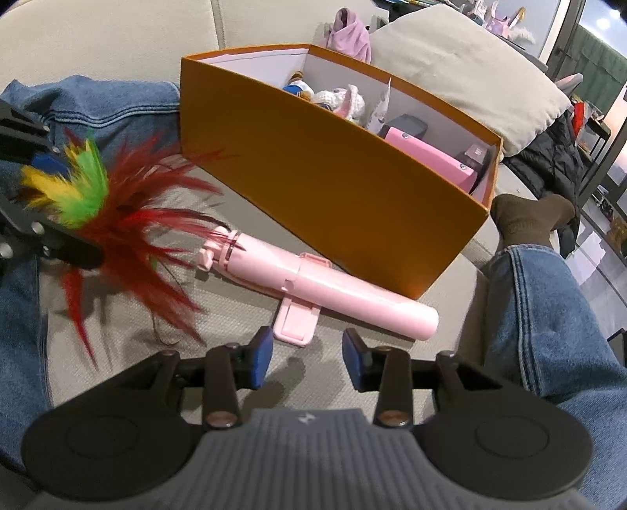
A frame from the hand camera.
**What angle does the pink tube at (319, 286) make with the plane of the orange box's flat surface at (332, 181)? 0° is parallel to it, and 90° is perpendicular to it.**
23 degrees

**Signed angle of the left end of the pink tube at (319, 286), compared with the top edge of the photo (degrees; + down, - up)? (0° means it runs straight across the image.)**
-20

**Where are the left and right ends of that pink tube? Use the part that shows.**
(203, 242) and (436, 328)

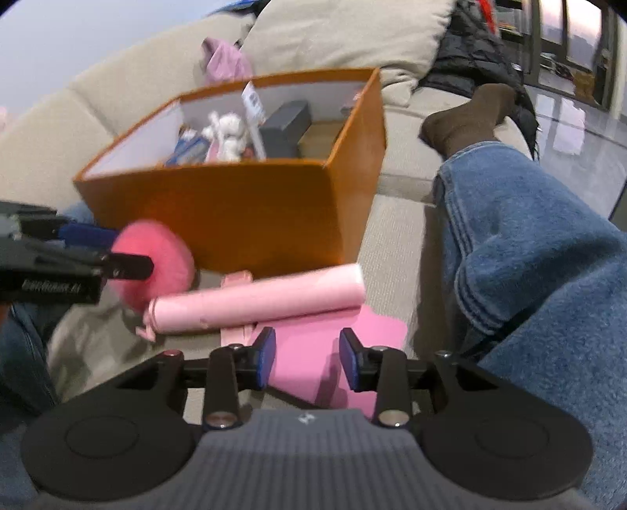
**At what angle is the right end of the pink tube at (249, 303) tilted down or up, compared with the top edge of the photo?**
Up by 9 degrees

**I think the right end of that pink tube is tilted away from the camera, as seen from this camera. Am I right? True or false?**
False

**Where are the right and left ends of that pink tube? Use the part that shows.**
(364, 283) and (135, 320)

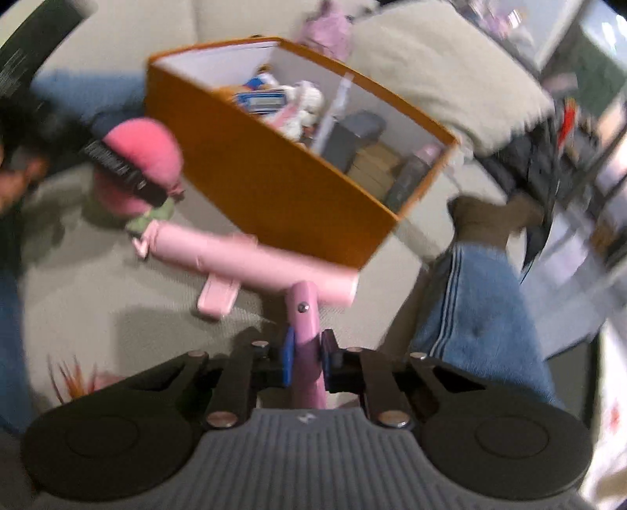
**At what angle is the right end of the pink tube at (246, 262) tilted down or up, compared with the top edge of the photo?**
Down by 13 degrees

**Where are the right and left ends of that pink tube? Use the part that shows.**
(356, 287) and (137, 235)

